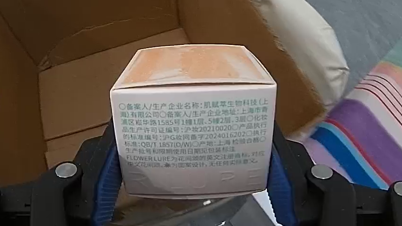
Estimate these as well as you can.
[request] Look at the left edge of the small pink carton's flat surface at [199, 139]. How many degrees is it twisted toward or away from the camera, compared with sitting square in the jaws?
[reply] away by 1°
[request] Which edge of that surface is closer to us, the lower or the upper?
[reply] upper
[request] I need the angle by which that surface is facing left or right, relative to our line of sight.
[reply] right by 1°
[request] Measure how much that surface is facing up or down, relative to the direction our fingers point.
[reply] up by 7°
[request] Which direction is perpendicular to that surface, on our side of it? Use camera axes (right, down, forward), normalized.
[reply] [0.02, 0.38, -0.93]
